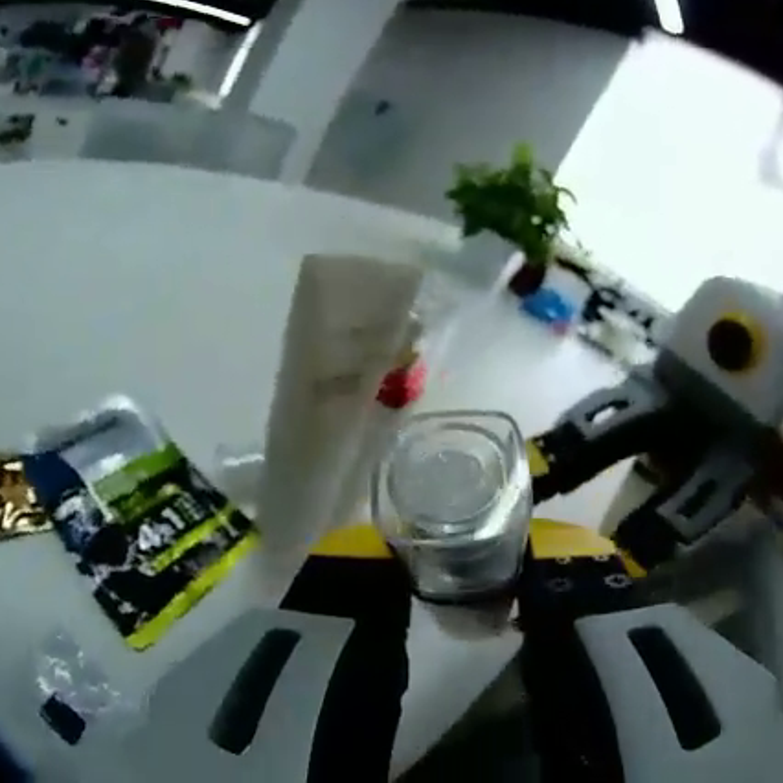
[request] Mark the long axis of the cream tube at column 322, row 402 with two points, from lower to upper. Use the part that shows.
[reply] column 288, row 555 and column 368, row 251
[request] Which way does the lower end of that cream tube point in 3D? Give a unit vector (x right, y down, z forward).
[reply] [-0.31, 0.80, 0.51]
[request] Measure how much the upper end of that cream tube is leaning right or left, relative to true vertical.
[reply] 3 degrees left.
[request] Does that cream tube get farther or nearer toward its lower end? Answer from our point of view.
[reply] Farther.
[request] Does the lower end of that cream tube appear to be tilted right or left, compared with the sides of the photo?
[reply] Left.
